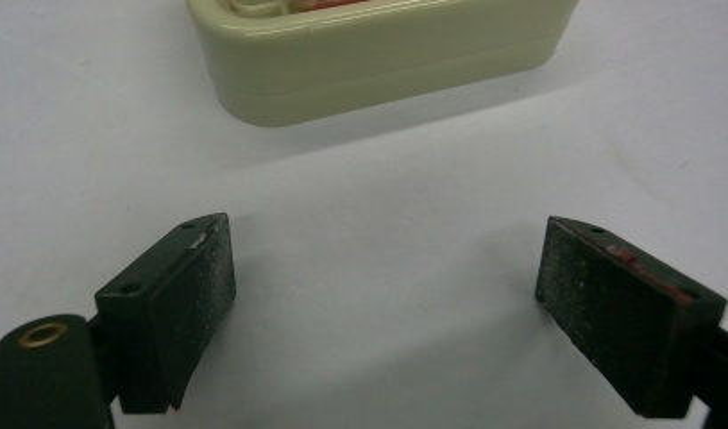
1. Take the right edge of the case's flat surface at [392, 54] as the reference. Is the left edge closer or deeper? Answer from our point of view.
Closer
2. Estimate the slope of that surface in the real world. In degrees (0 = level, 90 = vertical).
84 degrees
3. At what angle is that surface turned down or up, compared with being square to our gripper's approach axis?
Down by 42 degrees
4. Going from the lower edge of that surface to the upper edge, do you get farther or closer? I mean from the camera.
Closer
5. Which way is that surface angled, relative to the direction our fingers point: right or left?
Right
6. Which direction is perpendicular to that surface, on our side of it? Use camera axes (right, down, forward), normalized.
[0.31, 0.83, -0.47]
